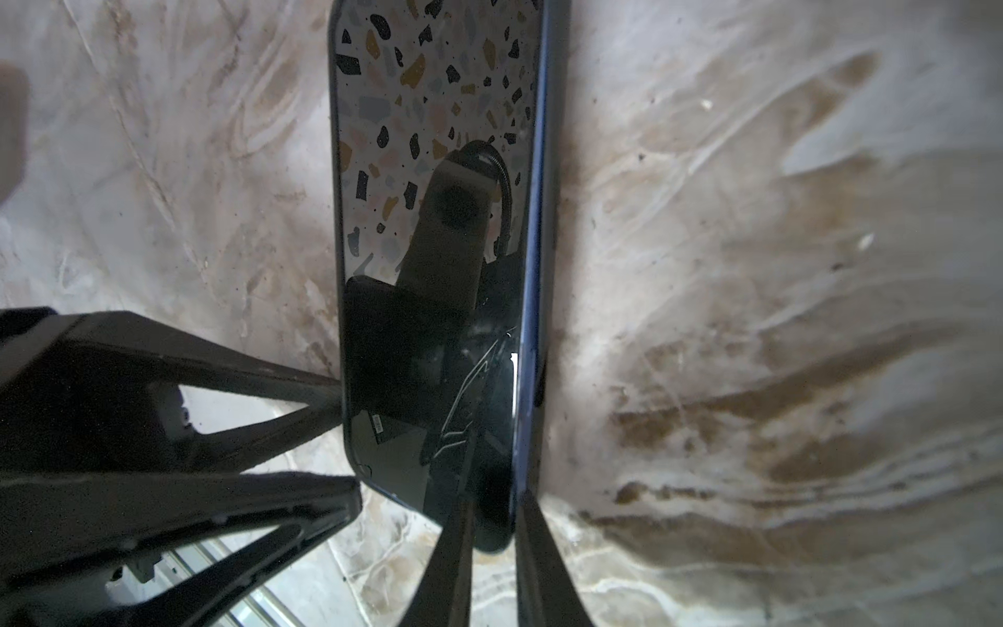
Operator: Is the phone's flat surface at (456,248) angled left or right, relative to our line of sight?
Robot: left
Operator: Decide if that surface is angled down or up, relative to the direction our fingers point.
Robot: up
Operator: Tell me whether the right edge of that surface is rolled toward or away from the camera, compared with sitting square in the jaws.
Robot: toward the camera
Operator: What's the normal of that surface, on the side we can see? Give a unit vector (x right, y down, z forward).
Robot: [-0.40, 0.15, -0.90]
